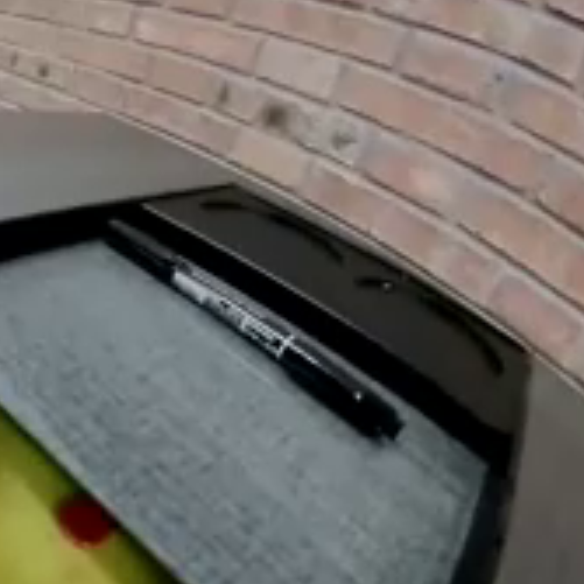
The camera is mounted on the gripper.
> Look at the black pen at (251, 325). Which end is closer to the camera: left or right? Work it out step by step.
Ends: right (395, 437); left (110, 228)
Axis, left to right (right, down, forward): (0.78, 0.52, -0.33)
Result: Right
